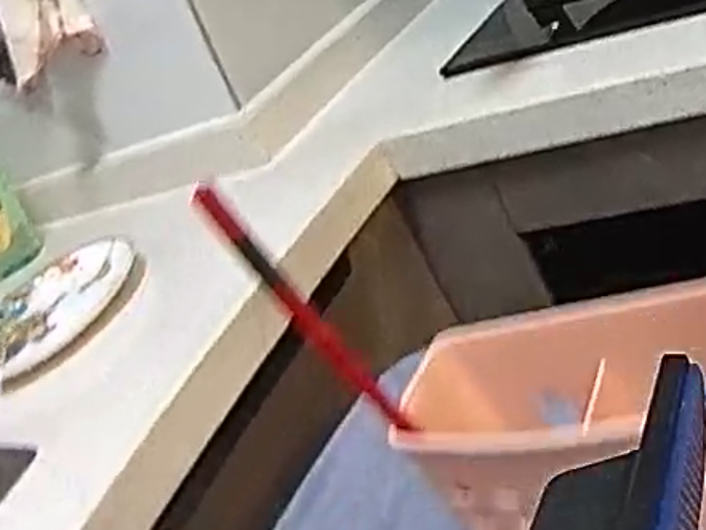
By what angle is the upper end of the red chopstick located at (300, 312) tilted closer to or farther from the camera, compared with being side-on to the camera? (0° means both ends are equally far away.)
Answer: Closer to the camera by 14 degrees
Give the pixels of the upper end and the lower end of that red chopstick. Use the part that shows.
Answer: (198, 185) and (410, 433)
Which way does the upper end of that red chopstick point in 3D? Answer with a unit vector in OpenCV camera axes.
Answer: x=-0.63, y=-0.74, z=-0.23
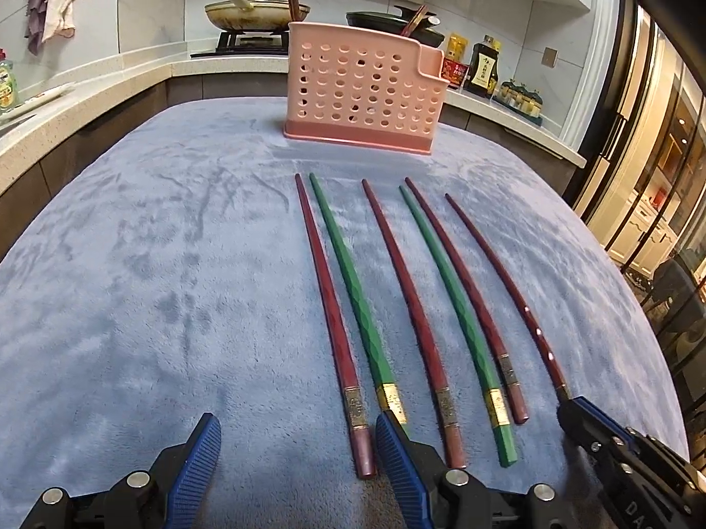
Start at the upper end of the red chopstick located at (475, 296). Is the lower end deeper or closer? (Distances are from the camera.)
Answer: Closer
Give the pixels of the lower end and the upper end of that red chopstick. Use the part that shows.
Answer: (523, 423) and (406, 178)
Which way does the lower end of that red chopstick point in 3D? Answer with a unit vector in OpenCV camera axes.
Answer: x=0.16, y=0.67, z=-0.72
